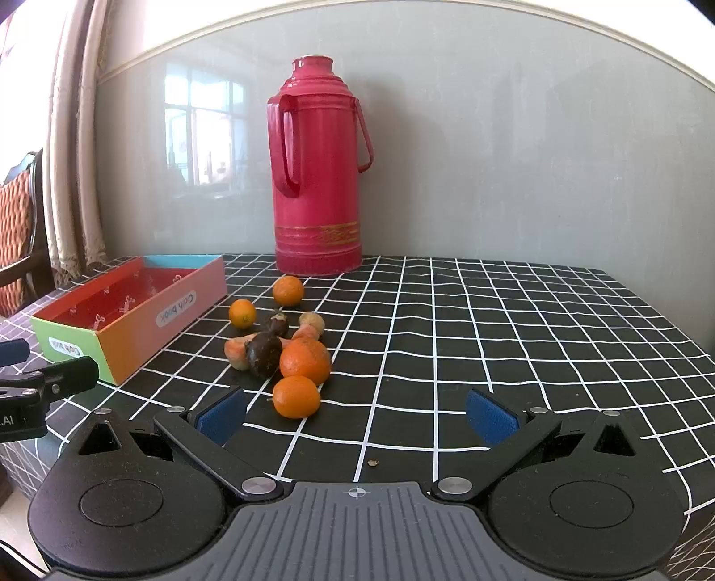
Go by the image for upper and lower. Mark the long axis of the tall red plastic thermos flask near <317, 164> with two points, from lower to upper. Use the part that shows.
<316, 275> and <321, 55>
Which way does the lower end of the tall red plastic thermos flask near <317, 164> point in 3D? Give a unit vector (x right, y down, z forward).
(-0.03, 0.93, 0.36)
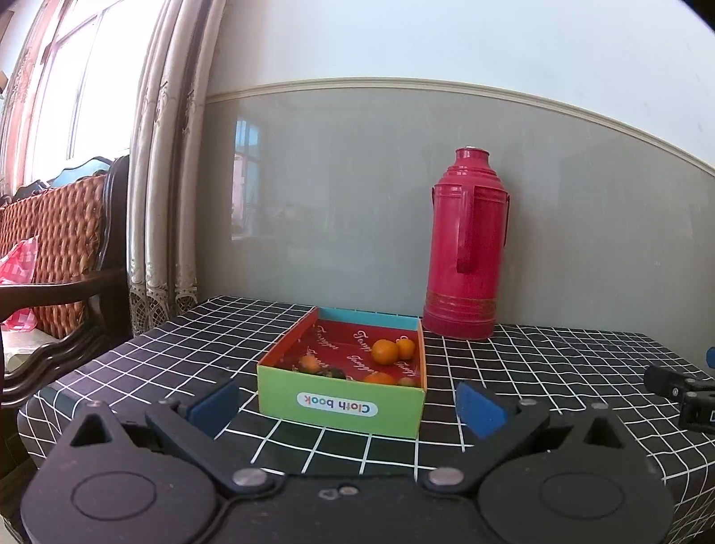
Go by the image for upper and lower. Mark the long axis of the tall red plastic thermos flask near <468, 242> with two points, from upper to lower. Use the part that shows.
<473, 147> and <457, 338>
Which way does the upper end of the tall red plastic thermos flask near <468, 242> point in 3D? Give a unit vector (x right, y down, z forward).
(0.05, -0.98, -0.17)
